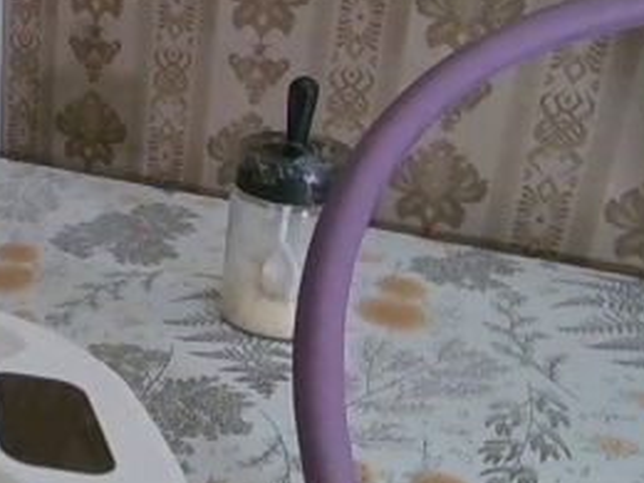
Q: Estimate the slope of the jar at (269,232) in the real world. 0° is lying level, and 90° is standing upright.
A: 85 degrees
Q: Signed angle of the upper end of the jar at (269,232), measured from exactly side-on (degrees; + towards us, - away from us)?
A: 24
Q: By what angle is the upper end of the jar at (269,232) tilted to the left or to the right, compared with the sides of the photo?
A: 13 degrees right
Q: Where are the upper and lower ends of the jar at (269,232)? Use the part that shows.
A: (292,132) and (246,331)
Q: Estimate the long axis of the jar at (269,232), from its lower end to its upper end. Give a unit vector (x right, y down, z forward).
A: x=0.22, y=-0.89, z=-0.40
